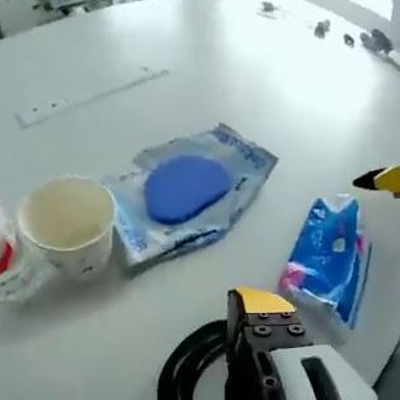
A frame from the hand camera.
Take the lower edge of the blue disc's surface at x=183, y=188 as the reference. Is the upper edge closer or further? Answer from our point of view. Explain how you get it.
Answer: Normal (right, down, forward): [0.20, -0.59, -0.78]
Result: Further
